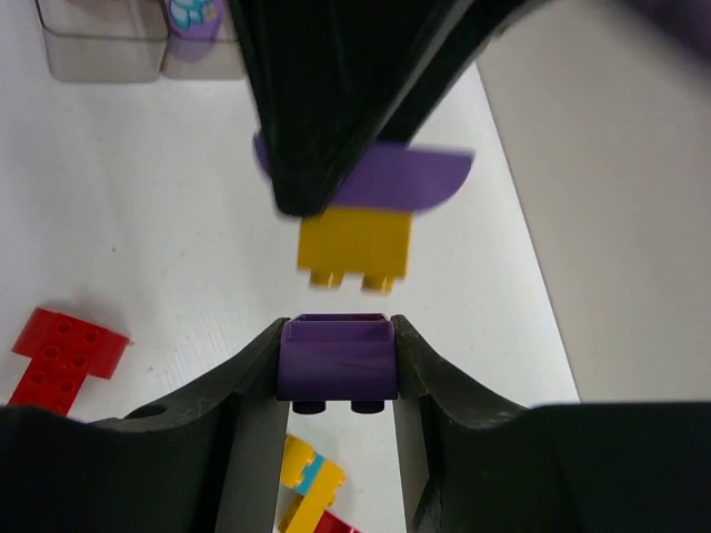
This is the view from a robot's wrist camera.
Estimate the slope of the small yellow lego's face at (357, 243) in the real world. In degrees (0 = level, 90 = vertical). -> 36°
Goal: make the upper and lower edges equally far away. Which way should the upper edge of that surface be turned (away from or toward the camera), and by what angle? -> turn it 1° away from the camera
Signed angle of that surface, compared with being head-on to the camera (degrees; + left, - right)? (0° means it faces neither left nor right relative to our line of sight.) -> 2
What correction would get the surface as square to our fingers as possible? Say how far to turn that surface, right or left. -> turn it 3° right
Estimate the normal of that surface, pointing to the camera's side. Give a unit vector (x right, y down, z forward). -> (-0.05, 0.08, -1.00)
